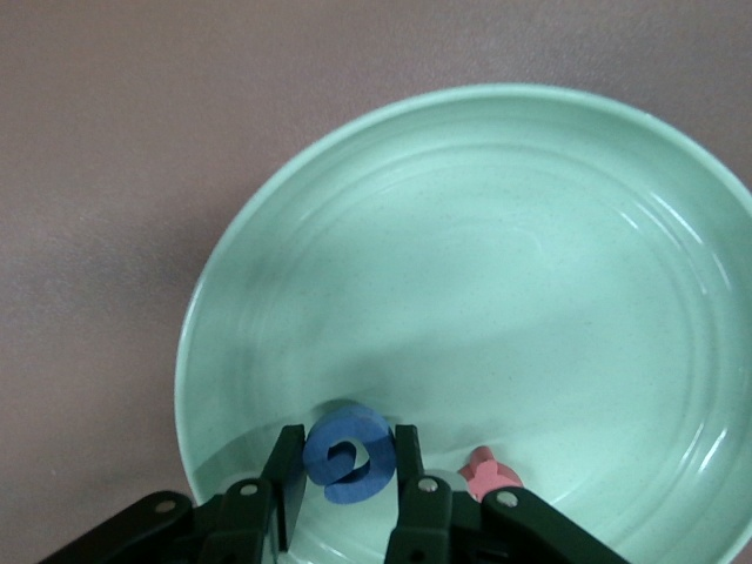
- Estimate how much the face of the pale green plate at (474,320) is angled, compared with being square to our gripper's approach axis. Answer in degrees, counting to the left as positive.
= 1
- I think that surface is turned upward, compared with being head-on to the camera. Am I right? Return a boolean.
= false
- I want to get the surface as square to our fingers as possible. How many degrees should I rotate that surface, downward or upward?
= turn it upward by 6 degrees
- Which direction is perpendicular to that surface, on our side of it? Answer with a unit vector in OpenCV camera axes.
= [-0.01, 0.21, -0.98]
